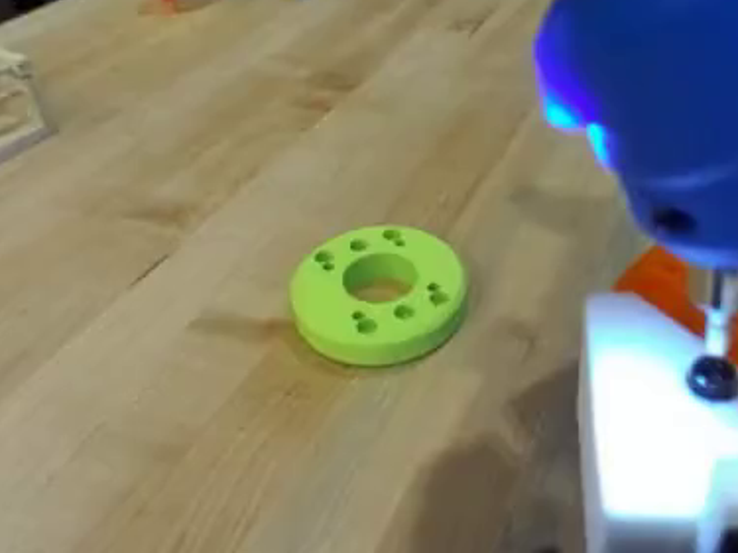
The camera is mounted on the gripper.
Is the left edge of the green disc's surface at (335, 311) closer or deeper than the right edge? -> Deeper.
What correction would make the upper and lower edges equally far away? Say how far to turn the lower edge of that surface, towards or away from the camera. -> Turn it away from the camera by 44 deg.
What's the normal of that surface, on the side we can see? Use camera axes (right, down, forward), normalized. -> [-0.09, -0.72, -0.69]
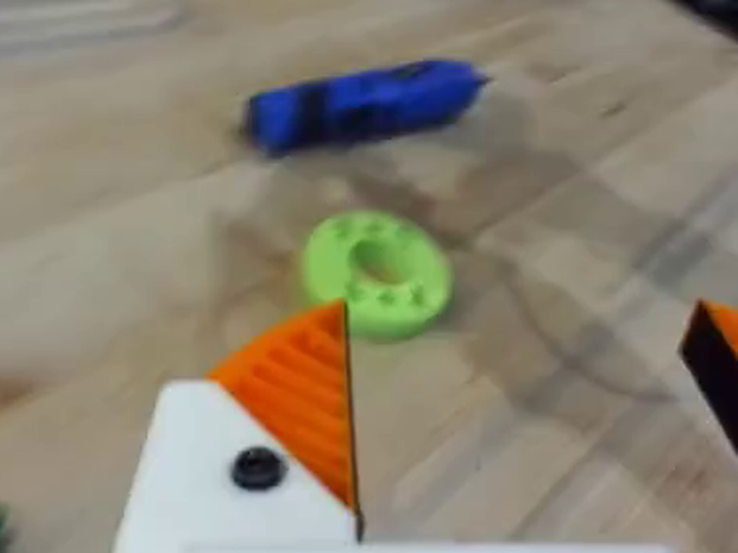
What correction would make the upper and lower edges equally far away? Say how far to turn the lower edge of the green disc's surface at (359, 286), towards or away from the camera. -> Turn it away from the camera by 42 deg.
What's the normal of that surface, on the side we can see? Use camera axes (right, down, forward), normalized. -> [0.28, -0.65, -0.71]
